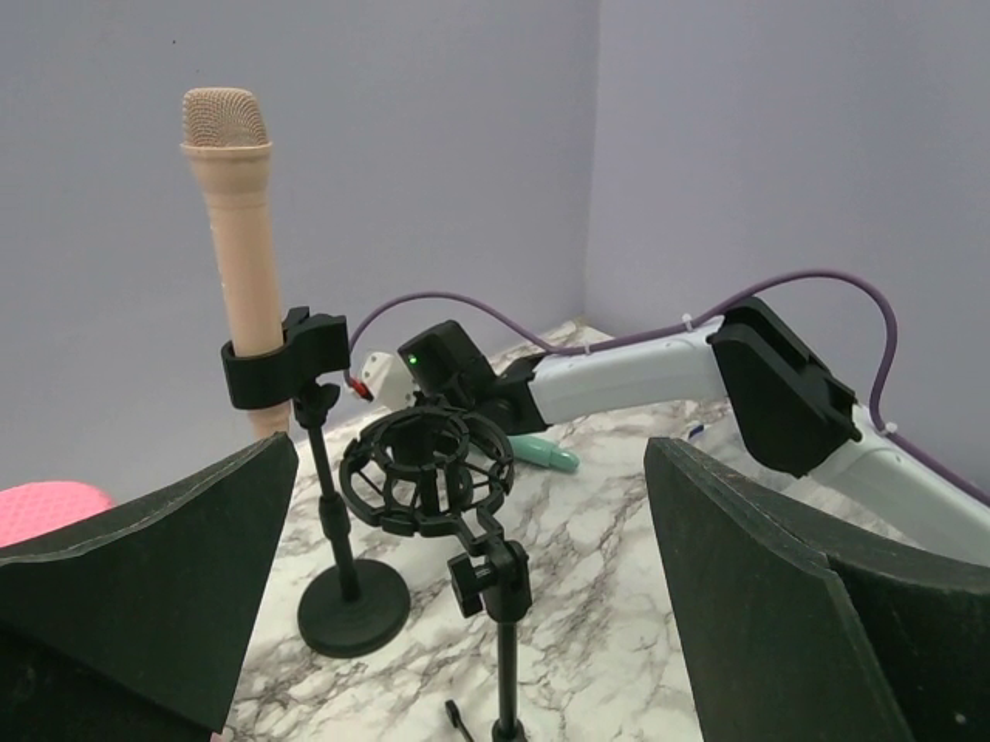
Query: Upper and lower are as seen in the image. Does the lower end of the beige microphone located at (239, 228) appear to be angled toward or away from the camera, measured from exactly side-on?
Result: away
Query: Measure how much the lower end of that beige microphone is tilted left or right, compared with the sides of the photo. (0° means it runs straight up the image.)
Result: right by 9 degrees
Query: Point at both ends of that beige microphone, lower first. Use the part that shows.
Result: (260, 354) and (217, 88)
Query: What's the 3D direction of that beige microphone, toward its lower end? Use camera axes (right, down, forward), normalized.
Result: x=-0.05, y=0.86, z=0.51
